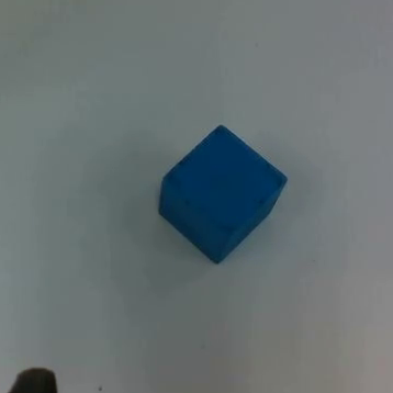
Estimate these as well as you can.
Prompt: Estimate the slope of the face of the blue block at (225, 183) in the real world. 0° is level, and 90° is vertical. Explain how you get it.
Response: Normal (right, down, forward): x=0.10, y=-0.42, z=-0.90
Up: x=0.10, y=-0.43, z=-0.90
Result: 0 degrees

